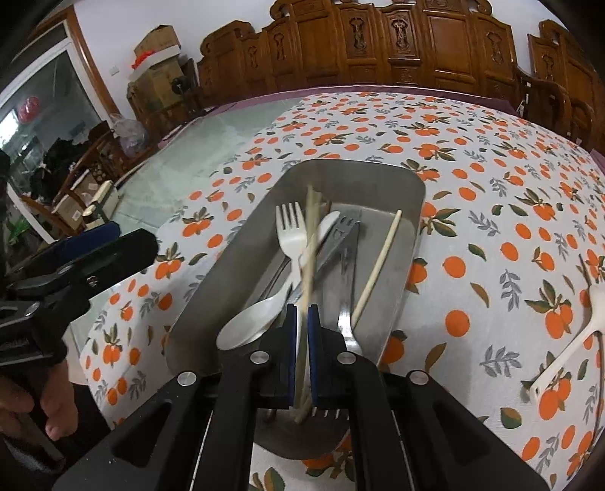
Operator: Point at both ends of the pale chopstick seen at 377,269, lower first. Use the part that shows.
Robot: 350,327 and 400,209
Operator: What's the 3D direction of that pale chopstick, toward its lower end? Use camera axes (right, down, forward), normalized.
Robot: [-0.49, 0.76, -0.42]
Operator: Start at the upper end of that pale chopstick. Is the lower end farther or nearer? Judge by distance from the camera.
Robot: nearer
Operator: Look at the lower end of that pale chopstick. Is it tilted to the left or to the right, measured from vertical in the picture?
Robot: to the left
